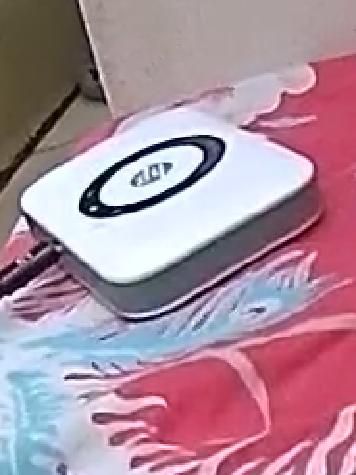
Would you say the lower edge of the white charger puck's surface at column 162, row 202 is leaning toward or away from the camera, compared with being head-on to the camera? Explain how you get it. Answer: Normal (right, down, forward): (-0.33, -0.83, -0.46)
Result: Toward
